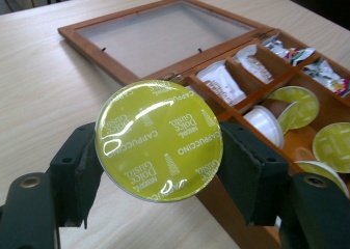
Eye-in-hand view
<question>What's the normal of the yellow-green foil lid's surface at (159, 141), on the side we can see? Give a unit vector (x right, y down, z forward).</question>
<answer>(0.22, -0.29, -0.93)</answer>
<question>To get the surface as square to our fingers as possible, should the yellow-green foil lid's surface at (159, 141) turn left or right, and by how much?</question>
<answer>Turn it left by 5°.</answer>
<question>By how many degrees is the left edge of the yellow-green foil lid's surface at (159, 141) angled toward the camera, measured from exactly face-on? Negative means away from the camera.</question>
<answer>10</answer>
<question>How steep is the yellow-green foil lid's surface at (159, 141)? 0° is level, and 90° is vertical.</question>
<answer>19°.</answer>
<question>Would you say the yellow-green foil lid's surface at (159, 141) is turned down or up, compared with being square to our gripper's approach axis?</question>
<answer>Up.</answer>
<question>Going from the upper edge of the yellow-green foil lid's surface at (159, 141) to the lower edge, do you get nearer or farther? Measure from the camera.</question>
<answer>Nearer.</answer>
